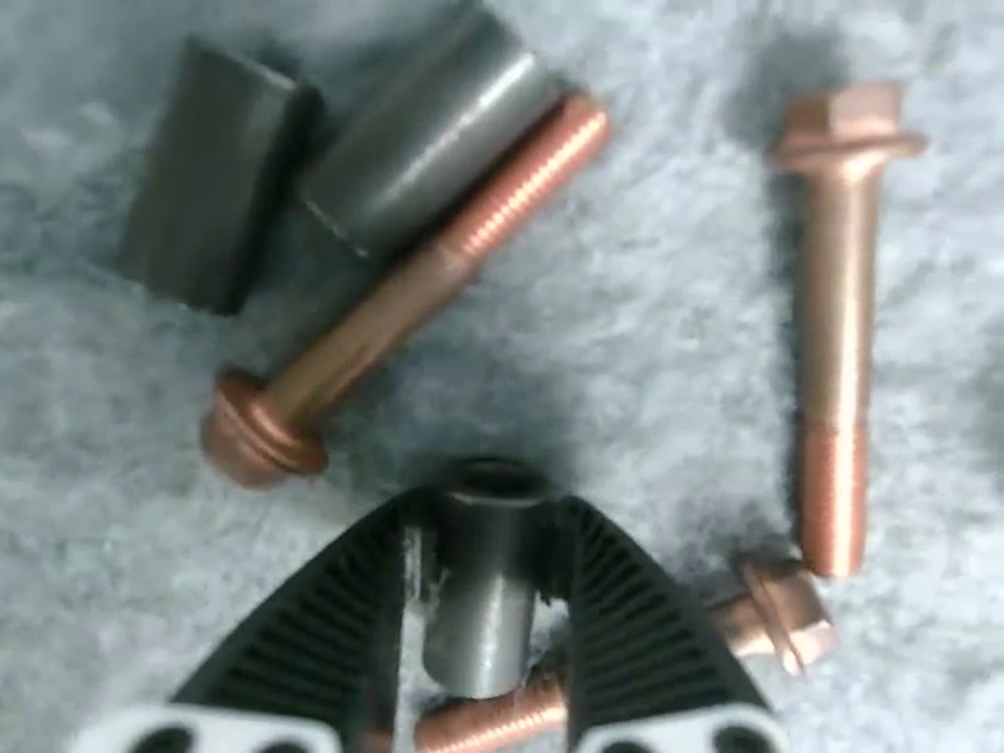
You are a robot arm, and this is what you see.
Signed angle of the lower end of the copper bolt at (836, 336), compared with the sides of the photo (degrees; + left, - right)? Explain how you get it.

Ends: lower (830, 576); upper (842, 86)
Result: 1

